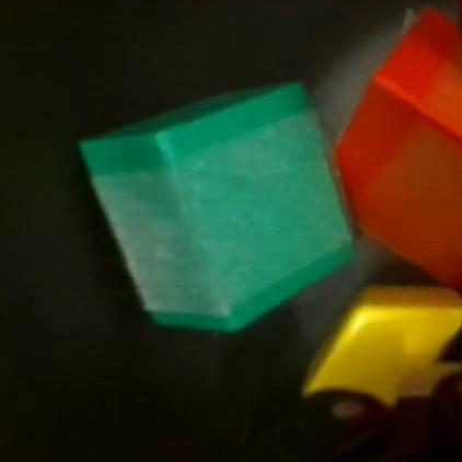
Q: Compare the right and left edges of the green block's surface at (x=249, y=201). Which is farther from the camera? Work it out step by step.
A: Normal (right, down, forward): [0.52, -0.07, -0.85]
Result: Right
